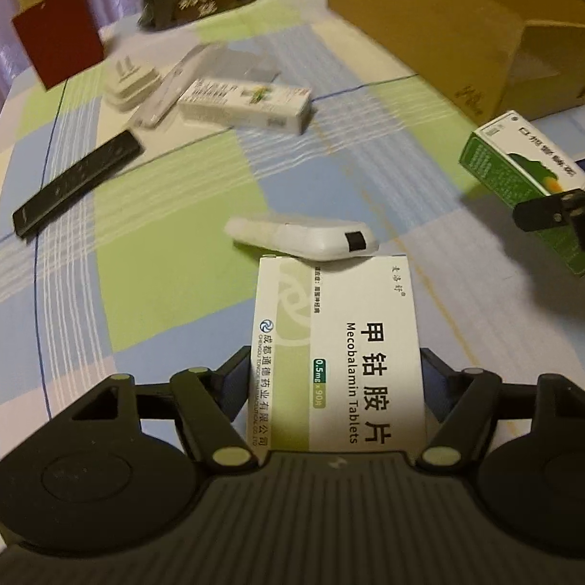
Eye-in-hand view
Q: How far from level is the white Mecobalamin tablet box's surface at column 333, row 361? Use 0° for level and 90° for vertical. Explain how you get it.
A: Normal (right, down, forward): x=-0.09, y=-0.48, z=-0.88
Up: x=-0.09, y=-0.39, z=-0.92
Result: 6°
